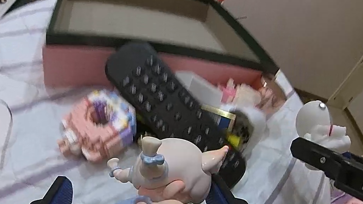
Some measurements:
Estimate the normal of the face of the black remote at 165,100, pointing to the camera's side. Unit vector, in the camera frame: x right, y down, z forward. x=0.14, y=-0.10, z=-0.99
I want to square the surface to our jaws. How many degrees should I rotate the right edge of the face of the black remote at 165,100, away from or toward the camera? Turn it away from the camera by 5 degrees
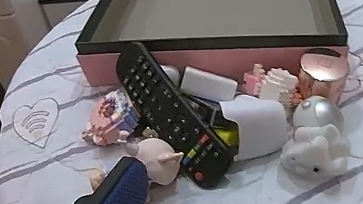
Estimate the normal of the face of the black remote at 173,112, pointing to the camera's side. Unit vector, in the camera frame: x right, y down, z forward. x=-0.56, y=-0.02, z=-0.83
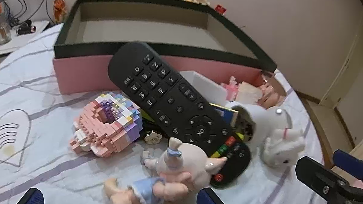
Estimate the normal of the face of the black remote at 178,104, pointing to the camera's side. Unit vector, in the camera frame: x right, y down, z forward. x=0.04, y=-0.10, z=-0.99
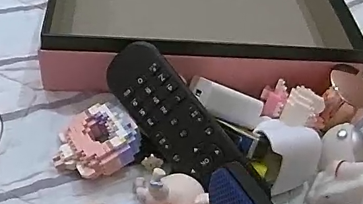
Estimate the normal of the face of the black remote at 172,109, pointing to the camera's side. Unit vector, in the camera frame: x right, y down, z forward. x=-0.22, y=0.01, z=-0.97
